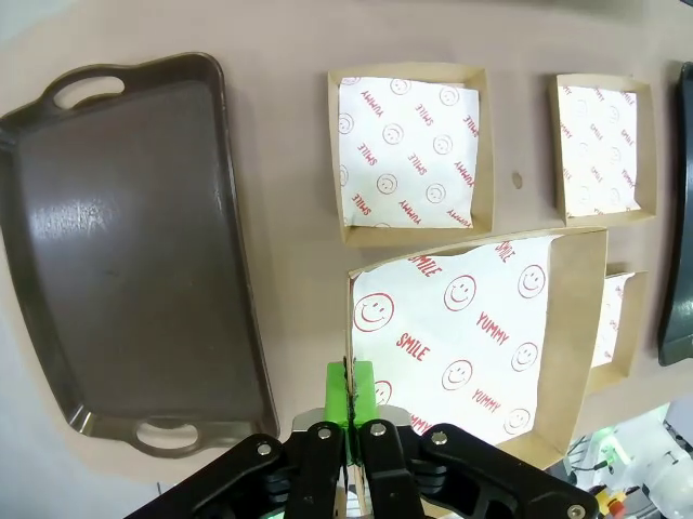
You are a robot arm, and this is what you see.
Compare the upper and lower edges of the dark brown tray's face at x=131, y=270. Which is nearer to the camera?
Upper.
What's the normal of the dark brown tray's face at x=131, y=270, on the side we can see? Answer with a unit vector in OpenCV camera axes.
x=0.04, y=0.28, z=-0.96
